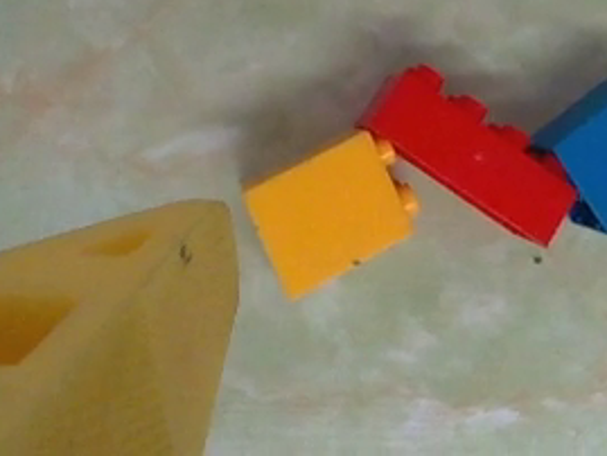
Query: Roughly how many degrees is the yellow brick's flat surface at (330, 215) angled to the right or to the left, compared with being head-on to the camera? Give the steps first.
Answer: Normal (right, down, forward): x=0.08, y=0.12, z=-0.99
Result: 6° to the right
